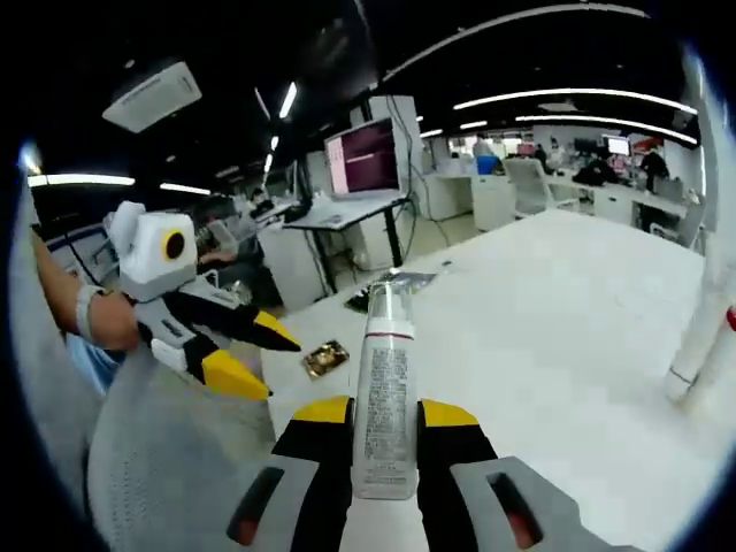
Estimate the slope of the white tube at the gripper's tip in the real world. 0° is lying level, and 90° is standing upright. 19 degrees
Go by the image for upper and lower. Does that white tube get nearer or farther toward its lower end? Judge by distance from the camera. nearer
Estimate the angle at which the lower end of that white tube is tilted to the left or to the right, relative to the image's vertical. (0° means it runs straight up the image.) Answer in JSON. {"direction": "none", "degrees": 0}
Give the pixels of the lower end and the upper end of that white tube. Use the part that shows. (386, 500) and (387, 283)
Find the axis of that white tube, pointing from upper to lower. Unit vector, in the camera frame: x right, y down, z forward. (-0.06, 0.70, -0.71)
